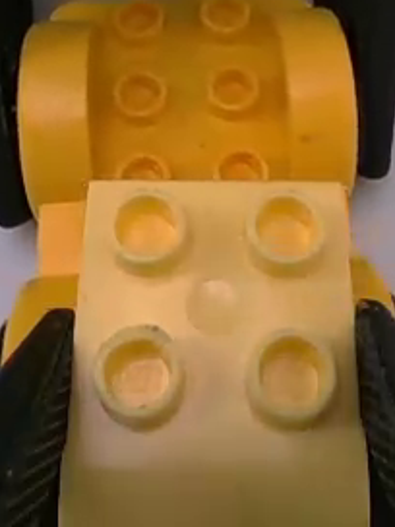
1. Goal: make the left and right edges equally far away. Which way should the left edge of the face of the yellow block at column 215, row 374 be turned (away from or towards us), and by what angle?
turn it towards us by 2 degrees
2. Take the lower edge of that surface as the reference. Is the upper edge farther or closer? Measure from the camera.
farther
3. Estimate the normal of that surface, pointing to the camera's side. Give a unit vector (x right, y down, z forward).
[-0.06, -0.28, -0.96]
